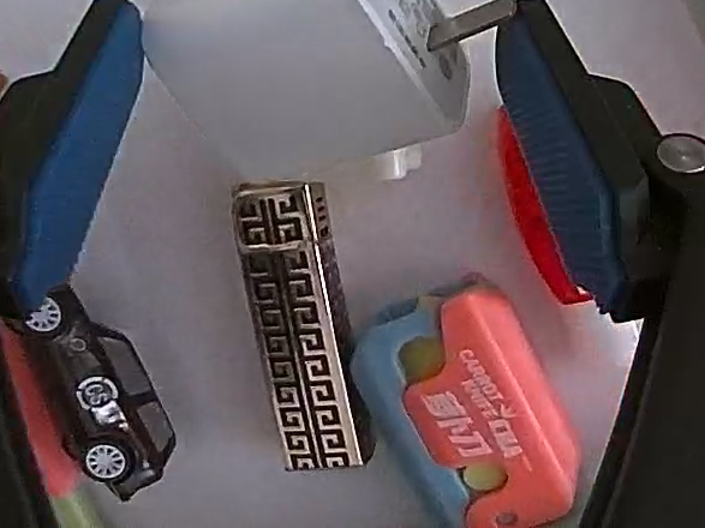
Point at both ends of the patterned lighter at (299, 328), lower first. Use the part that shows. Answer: (328, 471) and (272, 181)
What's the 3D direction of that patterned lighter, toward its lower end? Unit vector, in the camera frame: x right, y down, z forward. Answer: x=0.17, y=0.97, z=0.18
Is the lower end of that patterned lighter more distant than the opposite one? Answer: yes
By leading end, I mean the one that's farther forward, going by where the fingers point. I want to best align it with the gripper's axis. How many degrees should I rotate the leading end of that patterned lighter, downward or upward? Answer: turn it 50 degrees down
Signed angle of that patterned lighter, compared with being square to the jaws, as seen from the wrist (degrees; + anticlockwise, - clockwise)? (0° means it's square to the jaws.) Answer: 12
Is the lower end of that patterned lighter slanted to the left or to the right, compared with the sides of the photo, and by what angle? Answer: 11 degrees right
